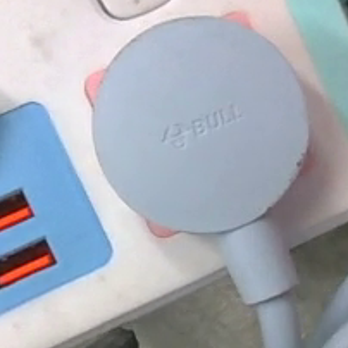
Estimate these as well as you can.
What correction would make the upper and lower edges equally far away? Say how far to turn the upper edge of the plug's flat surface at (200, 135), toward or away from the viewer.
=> Turn it toward the viewer by 6 degrees
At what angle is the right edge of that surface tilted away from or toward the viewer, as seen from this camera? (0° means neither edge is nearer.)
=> Toward by 2 degrees
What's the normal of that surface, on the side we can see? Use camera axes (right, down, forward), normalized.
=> (-0.08, -0.05, -1.00)
